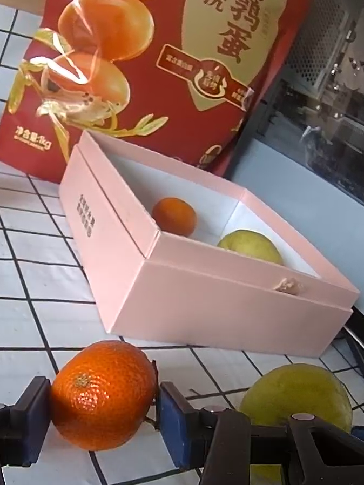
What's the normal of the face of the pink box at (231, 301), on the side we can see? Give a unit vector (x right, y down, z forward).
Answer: [0.39, 0.45, -0.80]
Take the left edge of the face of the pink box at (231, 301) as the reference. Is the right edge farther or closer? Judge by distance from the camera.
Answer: farther
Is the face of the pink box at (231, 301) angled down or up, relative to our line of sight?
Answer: down
